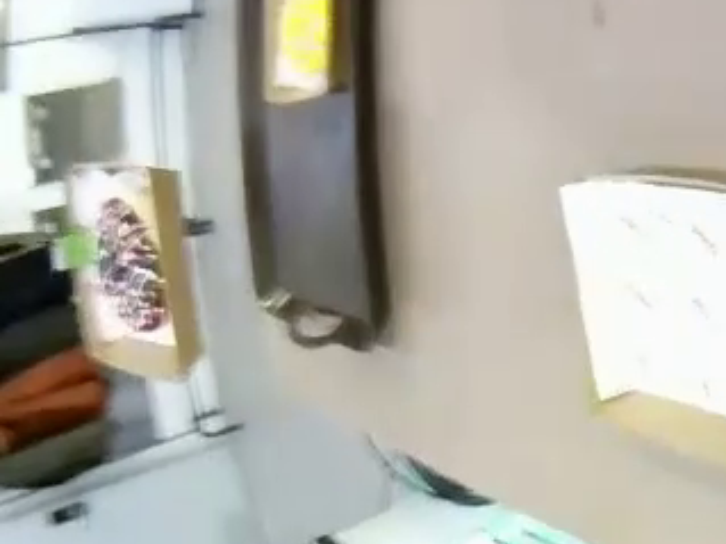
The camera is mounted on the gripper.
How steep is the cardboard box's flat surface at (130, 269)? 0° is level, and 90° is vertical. 19 deg
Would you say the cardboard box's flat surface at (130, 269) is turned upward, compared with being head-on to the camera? no
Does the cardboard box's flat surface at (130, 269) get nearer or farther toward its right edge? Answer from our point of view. nearer
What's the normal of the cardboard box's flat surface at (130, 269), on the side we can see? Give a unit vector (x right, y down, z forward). x=-0.67, y=0.18, z=-0.72
